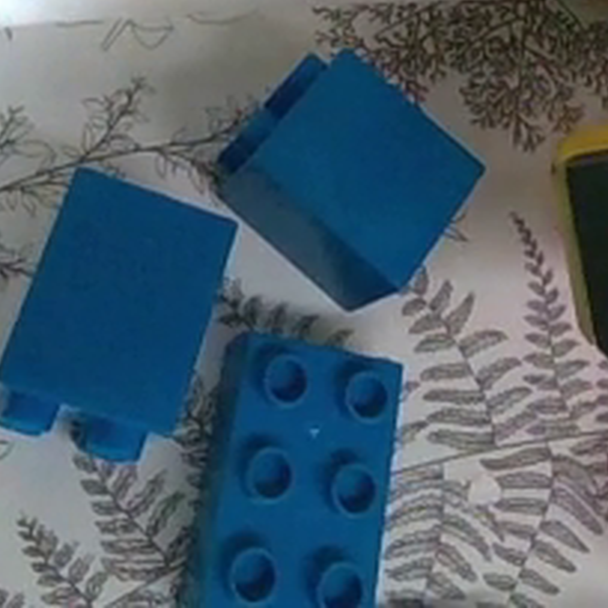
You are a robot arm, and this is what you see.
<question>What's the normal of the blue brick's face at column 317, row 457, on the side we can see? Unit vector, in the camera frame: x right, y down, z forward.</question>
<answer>(0.29, -0.15, -0.95)</answer>
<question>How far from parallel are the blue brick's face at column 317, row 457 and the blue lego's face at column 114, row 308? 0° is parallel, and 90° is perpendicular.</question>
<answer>1°</answer>
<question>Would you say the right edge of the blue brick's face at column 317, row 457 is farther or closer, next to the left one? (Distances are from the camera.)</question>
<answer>farther</answer>
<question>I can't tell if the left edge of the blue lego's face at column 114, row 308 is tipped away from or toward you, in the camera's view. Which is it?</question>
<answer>toward me</answer>
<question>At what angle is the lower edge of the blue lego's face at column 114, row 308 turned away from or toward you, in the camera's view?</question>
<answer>8° toward me</answer>
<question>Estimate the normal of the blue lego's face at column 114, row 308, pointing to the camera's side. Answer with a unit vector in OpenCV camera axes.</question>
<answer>(0.28, -0.14, -0.95)</answer>
